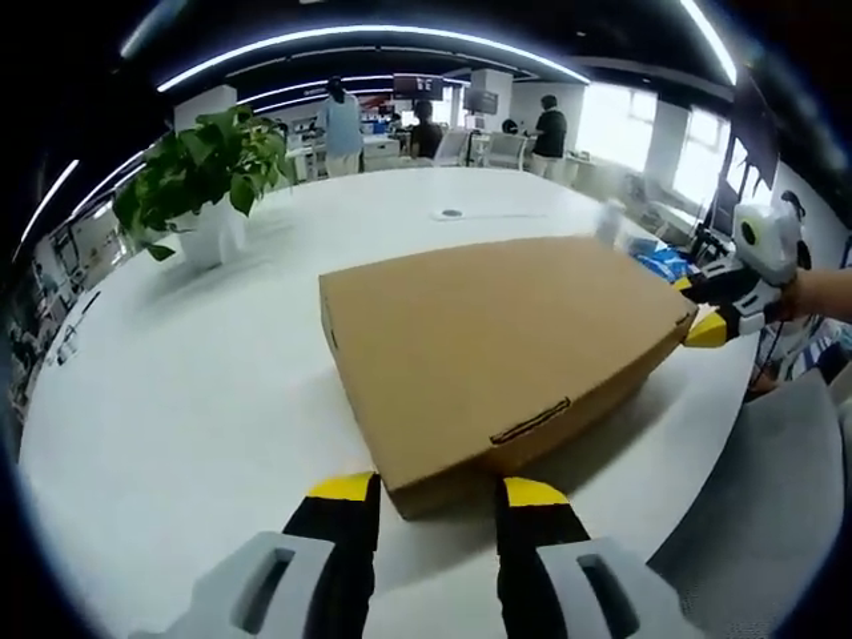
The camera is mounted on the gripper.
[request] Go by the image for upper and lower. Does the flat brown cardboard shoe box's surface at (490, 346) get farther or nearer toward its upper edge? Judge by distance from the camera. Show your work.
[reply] Normal (right, down, forward): [0.00, -0.75, -0.66]
Result: Farther
